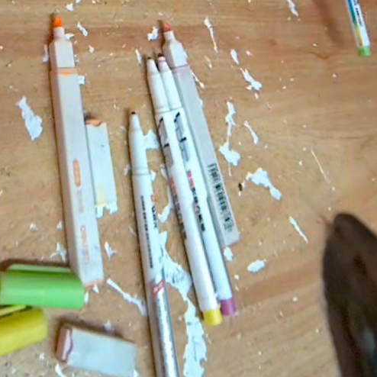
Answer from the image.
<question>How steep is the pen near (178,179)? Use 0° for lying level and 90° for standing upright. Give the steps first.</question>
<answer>Ends: upper (150,57); lower (213,325)
Axis, lower to upper (right, down, forward): [-0.21, -0.97, -0.12]
Up: [0.69, -0.07, -0.72]
Result: 0°</answer>
